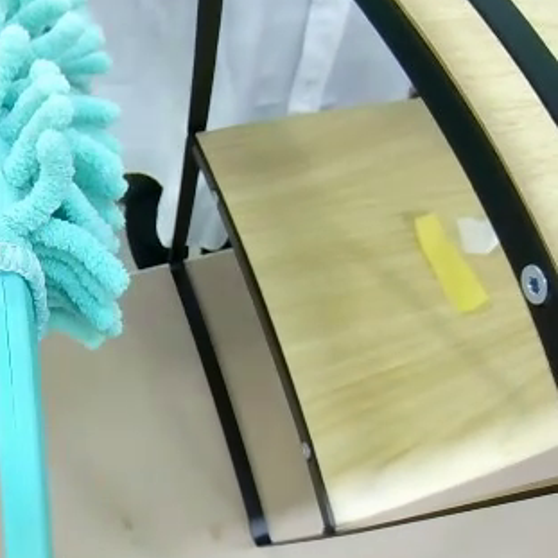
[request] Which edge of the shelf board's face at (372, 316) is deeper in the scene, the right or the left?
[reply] Right.
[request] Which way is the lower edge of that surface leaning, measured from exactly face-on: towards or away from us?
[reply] Towards.
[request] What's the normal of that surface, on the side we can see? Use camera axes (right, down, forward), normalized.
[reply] [0.21, -0.41, -0.89]
